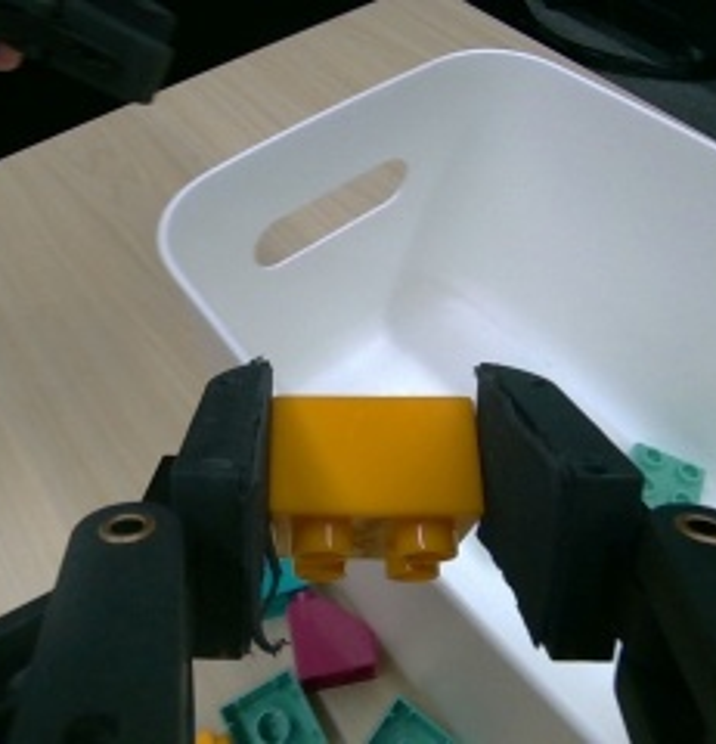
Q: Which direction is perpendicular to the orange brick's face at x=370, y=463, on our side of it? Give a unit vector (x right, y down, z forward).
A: (0.07, -0.42, -0.90)
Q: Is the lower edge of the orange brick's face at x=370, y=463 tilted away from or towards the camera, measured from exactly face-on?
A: towards the camera
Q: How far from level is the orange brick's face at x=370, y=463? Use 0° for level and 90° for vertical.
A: 10 degrees
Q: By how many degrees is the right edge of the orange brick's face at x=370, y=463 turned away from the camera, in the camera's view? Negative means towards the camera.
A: 5
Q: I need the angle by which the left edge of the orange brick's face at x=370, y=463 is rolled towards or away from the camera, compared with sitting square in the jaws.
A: 0 degrees
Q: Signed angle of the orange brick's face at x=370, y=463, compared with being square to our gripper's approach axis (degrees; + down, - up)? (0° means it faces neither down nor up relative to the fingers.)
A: -43
